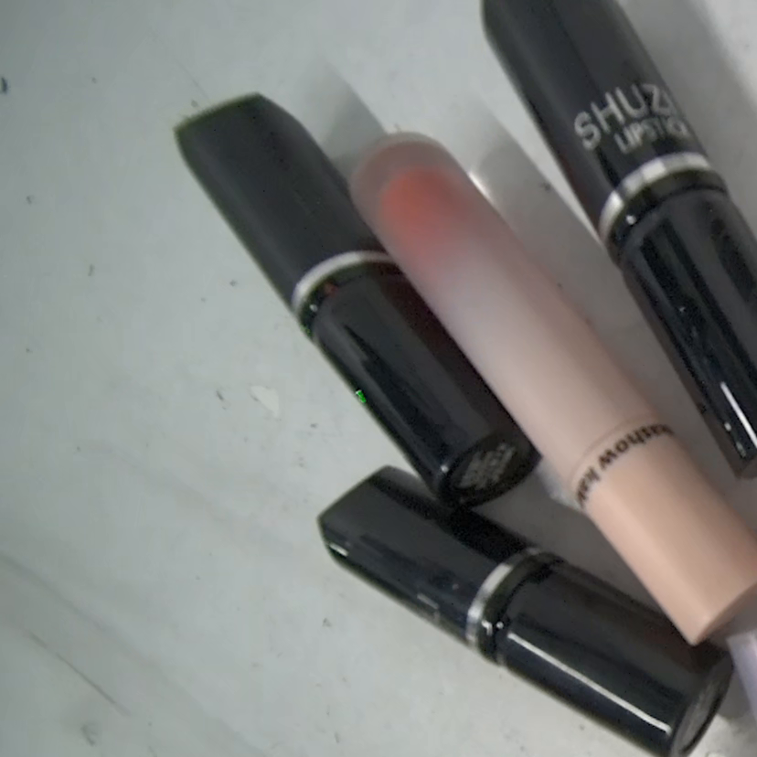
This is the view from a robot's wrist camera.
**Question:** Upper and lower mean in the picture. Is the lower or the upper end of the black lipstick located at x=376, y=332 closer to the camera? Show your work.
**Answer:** Ends: upper x=215, y=106; lower x=494, y=498
Axis, lower to upper (right, down, forward): (-0.42, -0.72, 0.56)
Result: lower

